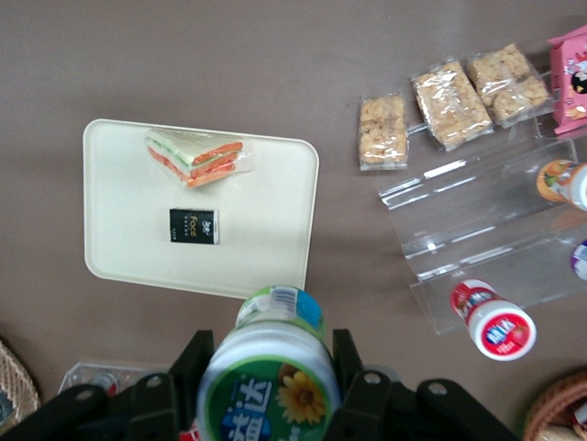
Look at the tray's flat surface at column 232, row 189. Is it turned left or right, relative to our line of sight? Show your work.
Normal (right, down, forward): [-0.11, 0.18, -0.98]
Result: Left.

